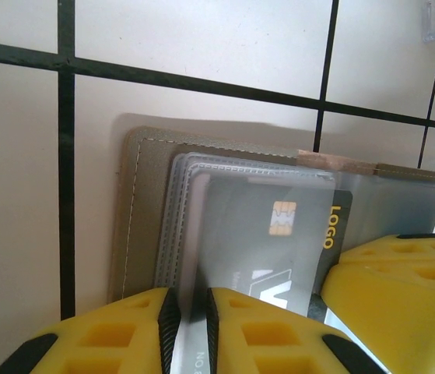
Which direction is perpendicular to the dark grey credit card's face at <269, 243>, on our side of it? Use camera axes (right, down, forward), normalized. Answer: (0.54, 0.16, -0.83)
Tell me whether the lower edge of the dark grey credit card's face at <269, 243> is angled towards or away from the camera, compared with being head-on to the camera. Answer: Away
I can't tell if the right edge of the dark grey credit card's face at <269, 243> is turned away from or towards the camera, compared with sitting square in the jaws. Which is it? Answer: Away
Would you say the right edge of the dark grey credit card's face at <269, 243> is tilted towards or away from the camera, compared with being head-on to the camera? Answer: Away
